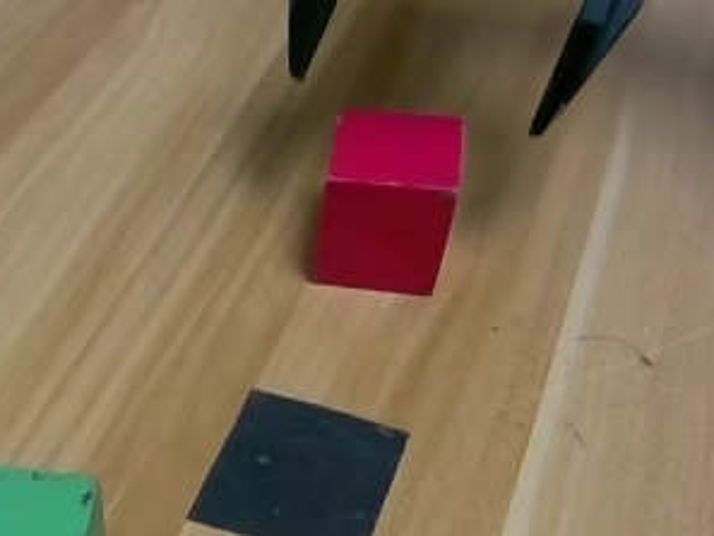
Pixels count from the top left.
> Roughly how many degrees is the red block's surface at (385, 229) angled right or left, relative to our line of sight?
left by 5 degrees
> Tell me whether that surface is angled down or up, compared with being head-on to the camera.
down
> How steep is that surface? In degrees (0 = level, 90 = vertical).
87 degrees
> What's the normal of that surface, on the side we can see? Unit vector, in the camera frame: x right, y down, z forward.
(-0.10, 0.56, -0.82)
